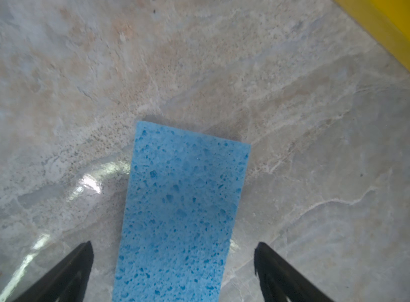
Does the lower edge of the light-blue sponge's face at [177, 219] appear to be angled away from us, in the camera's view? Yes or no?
Yes.
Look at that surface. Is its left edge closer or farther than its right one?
Closer.
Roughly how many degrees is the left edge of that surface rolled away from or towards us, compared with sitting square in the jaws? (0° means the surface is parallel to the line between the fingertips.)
6 degrees towards.
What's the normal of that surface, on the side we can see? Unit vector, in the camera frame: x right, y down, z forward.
[0.30, 0.11, -0.95]
